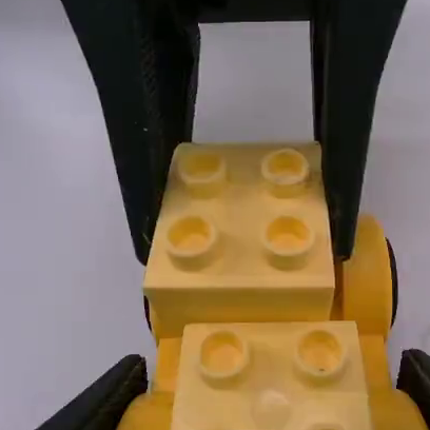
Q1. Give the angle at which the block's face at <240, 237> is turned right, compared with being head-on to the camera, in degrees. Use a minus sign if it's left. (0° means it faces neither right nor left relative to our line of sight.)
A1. -4

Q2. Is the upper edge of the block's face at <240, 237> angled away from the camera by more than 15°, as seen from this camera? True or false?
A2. True

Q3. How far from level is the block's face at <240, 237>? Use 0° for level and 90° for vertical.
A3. 5°

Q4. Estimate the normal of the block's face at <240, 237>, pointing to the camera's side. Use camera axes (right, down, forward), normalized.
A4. (-0.11, -0.60, -0.79)

